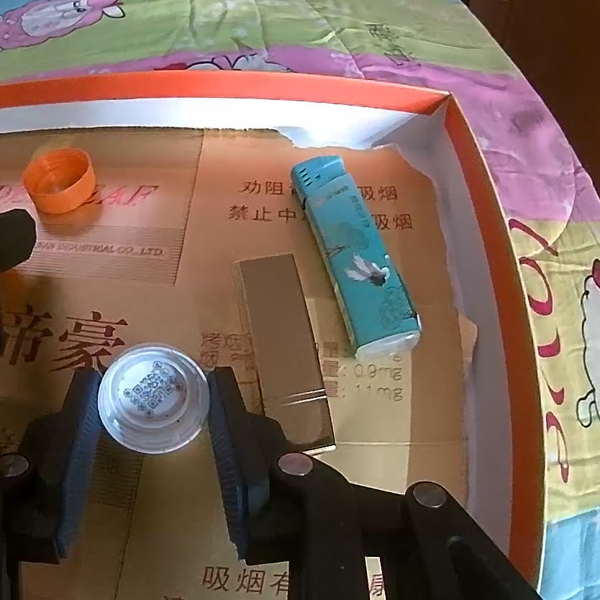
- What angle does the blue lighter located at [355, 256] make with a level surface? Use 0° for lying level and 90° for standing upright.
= 2°.
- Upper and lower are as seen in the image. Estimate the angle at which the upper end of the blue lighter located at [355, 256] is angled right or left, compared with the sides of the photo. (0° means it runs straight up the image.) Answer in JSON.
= {"direction": "left", "degrees": 23}
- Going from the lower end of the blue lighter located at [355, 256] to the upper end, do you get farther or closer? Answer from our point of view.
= Farther.
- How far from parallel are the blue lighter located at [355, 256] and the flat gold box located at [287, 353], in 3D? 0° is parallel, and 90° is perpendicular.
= 5°.
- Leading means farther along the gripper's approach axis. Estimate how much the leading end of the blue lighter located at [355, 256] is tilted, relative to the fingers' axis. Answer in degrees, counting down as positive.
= -38
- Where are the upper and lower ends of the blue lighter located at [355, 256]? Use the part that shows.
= [310, 158] and [394, 357]
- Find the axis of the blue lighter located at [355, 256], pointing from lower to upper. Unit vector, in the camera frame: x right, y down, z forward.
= (-0.27, -0.84, 0.47)
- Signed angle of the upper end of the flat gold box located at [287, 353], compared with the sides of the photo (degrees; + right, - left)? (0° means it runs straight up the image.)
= -11
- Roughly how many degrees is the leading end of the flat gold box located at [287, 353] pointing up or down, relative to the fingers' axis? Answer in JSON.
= {"direction": "up", "degrees": 43}
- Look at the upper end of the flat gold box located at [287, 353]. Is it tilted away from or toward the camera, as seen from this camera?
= Away.
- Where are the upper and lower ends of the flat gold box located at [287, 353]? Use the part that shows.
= [266, 254] and [305, 453]
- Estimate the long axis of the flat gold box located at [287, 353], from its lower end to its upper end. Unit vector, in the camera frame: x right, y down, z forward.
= (-0.22, -0.88, 0.42)
